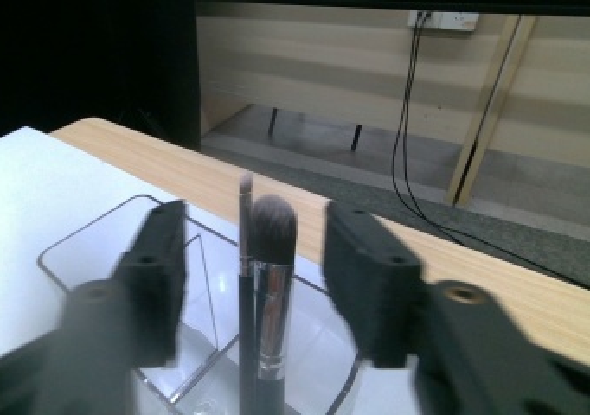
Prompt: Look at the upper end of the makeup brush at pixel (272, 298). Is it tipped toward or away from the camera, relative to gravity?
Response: Away

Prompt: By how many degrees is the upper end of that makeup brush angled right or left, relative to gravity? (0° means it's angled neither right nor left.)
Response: 1° right

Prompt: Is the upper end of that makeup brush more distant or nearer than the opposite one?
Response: Nearer

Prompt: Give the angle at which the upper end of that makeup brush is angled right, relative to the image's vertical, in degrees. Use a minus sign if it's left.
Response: 1

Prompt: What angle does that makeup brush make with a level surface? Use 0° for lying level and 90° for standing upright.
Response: 60°

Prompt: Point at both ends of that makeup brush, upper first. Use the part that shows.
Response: (274, 196) and (271, 414)

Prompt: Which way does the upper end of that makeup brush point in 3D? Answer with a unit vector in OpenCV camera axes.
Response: [0.02, -0.99, -0.12]

